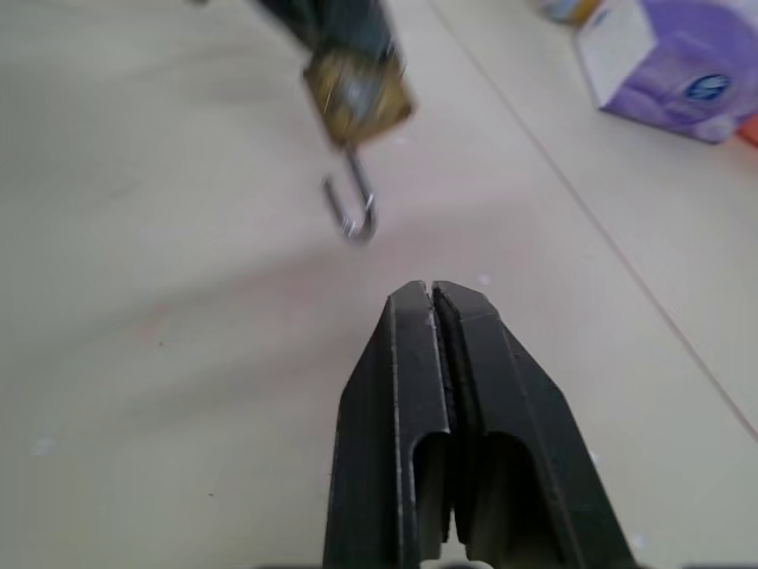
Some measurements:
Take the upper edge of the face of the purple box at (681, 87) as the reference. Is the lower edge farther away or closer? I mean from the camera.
Farther away.

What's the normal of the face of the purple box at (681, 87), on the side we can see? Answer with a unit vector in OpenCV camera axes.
(-0.06, 0.84, -0.55)

